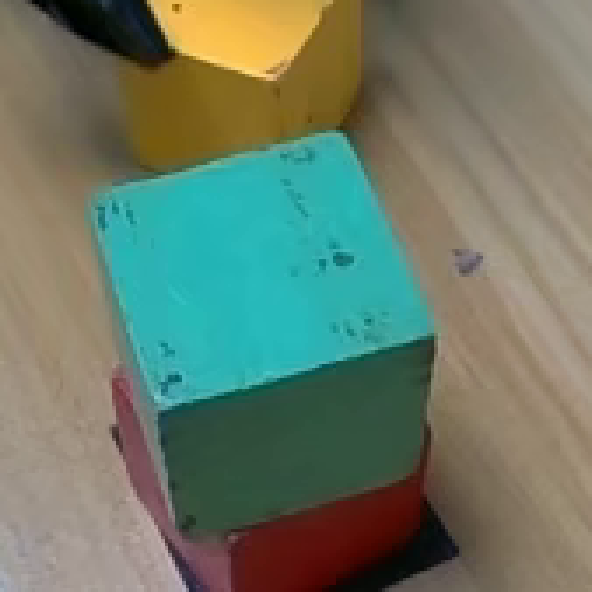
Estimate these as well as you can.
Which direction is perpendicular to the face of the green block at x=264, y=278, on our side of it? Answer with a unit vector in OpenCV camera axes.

x=-0.01, y=-0.63, z=-0.78

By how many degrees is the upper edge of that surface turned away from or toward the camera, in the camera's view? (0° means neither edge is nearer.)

Away from the camera by 40 degrees.

